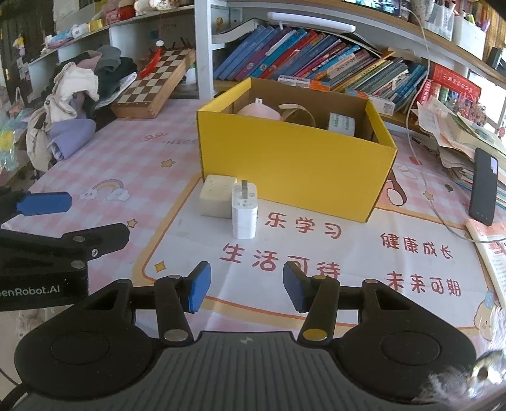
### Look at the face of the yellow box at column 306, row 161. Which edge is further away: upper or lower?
Lower

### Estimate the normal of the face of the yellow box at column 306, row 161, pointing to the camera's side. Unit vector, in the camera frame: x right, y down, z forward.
x=-0.29, y=0.66, z=-0.70

